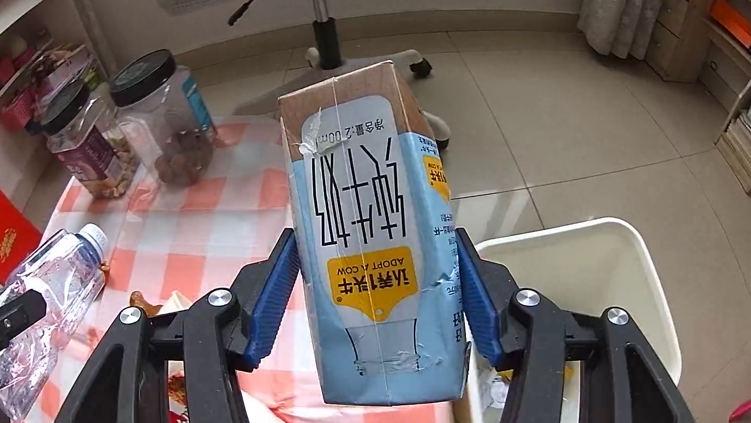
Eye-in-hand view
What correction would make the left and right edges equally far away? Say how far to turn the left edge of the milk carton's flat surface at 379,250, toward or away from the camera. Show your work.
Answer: Normal (right, down, forward): [-0.23, -0.04, -0.97]
Result: Turn it 13° toward the camera
